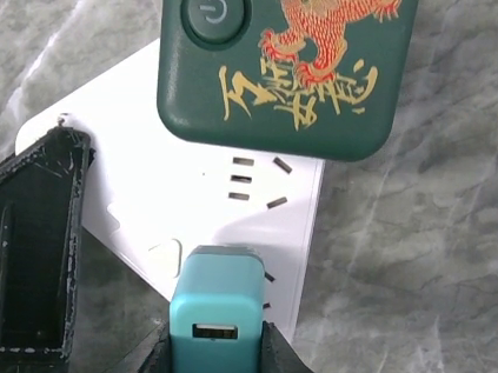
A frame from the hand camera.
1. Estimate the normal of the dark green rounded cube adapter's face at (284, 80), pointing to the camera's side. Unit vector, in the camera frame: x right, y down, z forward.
x=-0.11, y=0.14, z=-0.98
